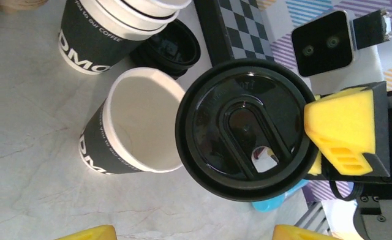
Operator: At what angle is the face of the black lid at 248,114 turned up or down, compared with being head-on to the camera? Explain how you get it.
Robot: Normal (right, down, forward): x=-0.13, y=-0.10, z=-0.99
Result: 7 degrees up.
